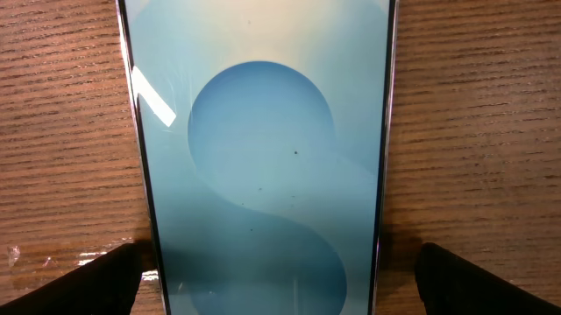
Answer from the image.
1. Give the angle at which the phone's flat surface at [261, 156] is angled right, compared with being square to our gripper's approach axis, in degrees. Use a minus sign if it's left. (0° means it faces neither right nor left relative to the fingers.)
2
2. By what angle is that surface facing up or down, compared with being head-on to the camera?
14 degrees down
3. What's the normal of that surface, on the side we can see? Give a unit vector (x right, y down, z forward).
(0.02, 0.24, -0.97)
